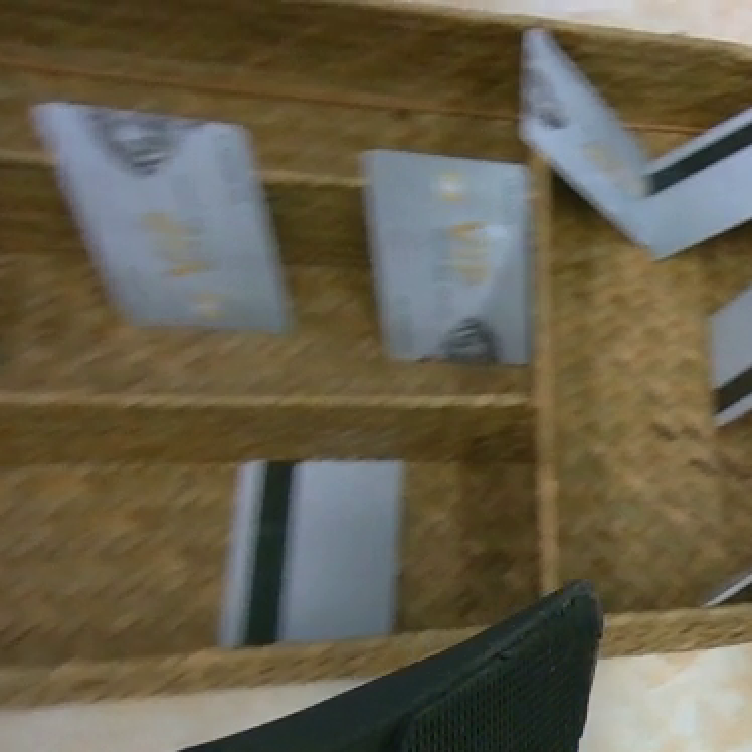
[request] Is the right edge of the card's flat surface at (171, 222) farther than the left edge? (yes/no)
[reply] No.
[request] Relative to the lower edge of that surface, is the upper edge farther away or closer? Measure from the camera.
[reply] Closer.
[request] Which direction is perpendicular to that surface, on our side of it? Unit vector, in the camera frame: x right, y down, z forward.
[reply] x=-0.13, y=0.65, z=-0.74
